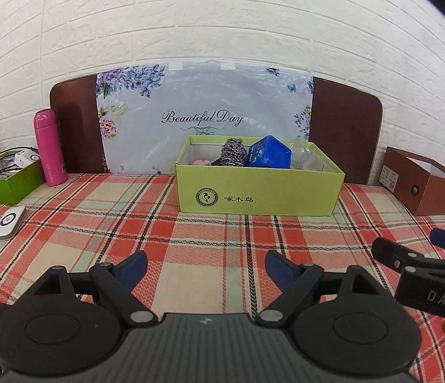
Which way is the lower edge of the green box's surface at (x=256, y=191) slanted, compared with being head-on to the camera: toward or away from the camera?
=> away
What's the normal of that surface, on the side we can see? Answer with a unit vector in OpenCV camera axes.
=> [0.00, 0.53, -0.85]
